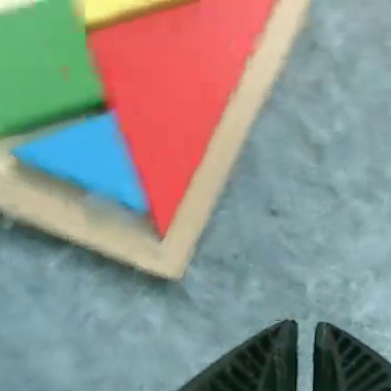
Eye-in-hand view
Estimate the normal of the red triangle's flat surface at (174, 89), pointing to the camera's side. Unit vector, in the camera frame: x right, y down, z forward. x=-0.10, y=-0.11, z=-0.99
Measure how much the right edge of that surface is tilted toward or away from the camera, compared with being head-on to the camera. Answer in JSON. {"direction": "toward", "degrees": 8}
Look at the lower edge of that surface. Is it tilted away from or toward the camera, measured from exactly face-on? toward
